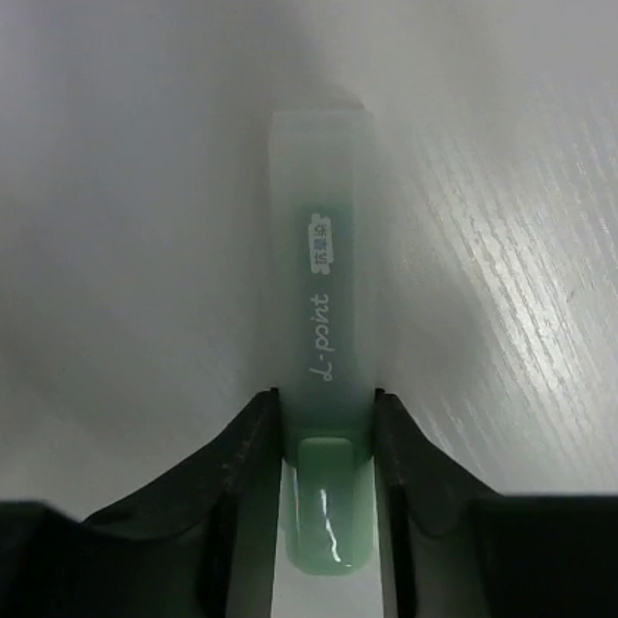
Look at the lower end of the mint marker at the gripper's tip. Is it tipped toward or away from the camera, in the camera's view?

Away.

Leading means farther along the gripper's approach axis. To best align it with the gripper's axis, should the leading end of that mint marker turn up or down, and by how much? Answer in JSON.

{"turn": "down", "degrees": 57}

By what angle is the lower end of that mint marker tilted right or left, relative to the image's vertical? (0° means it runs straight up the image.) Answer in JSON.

{"direction": "right", "degrees": 2}

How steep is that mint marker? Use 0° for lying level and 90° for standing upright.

3 deg.

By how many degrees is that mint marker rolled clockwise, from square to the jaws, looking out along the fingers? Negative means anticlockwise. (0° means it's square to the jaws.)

-1

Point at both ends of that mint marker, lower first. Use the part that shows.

[331, 573] and [316, 111]

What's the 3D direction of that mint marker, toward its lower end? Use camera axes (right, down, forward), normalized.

x=0.04, y=0.97, z=0.24

